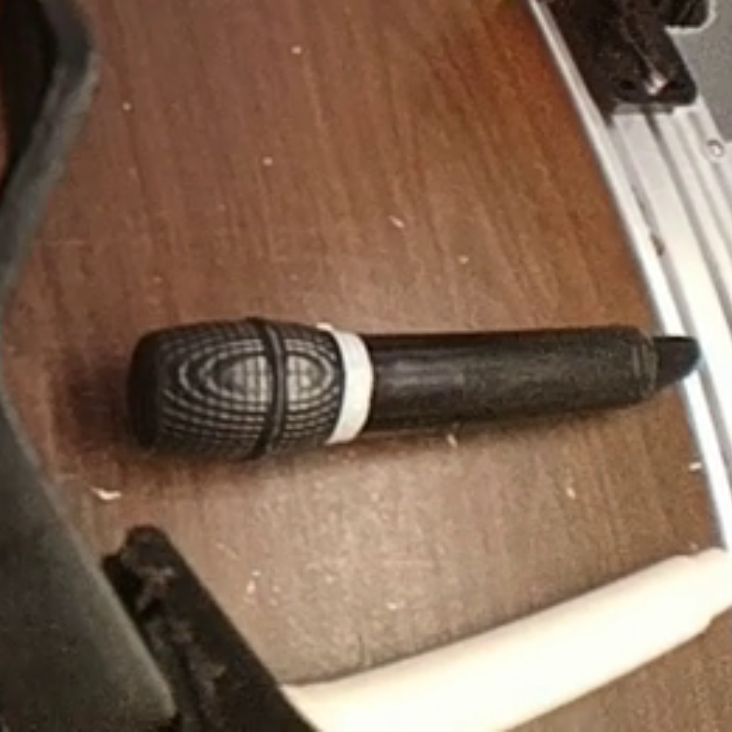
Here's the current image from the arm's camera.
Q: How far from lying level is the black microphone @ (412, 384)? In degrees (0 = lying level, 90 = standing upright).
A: 5 deg
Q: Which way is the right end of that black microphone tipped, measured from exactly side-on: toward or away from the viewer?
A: away
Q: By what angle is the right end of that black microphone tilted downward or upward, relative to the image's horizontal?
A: up by 3 deg
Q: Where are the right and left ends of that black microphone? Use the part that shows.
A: (697, 358) and (129, 390)
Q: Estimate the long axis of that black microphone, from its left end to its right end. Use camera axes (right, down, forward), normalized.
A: (0.86, -0.01, 0.52)
